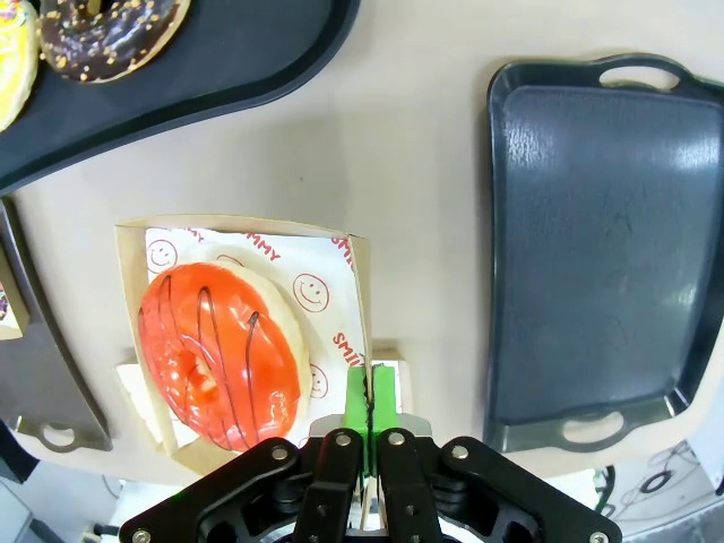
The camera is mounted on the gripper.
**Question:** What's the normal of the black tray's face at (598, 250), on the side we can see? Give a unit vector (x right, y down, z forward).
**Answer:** x=-0.04, y=0.41, z=-0.91

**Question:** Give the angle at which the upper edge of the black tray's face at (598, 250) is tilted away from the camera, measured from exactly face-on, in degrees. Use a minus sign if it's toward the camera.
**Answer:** -25

